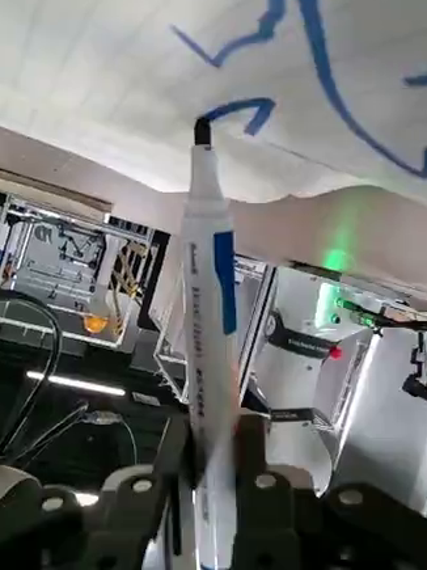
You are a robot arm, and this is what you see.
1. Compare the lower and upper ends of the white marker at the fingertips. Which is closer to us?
The upper end.
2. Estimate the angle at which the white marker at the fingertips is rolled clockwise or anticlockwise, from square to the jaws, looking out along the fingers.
Anticlockwise by 1°.
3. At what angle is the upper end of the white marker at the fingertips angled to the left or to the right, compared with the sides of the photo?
To the left by 2°.
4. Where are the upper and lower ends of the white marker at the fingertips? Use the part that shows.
<201, 118> and <219, 569>
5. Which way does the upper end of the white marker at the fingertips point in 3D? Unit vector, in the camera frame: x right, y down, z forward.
(-0.04, -0.97, -0.23)
